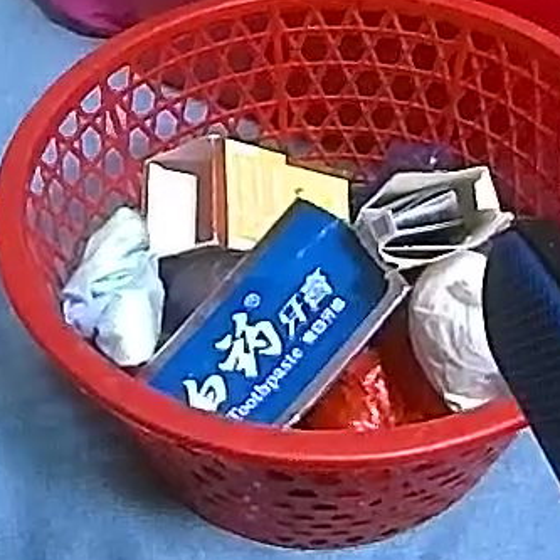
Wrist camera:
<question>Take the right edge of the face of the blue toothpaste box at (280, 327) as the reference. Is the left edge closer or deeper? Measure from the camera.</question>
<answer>deeper</answer>
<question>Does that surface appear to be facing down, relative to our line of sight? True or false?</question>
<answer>false</answer>
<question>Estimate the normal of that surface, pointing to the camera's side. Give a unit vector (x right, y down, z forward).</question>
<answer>[-0.28, -0.34, -0.90]</answer>
